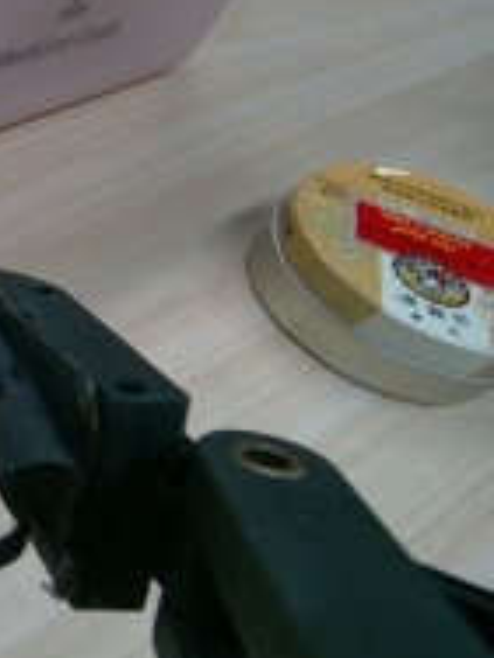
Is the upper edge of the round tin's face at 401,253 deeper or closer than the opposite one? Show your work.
Normal (right, down, forward): x=0.52, y=-0.59, z=-0.62
Result: deeper
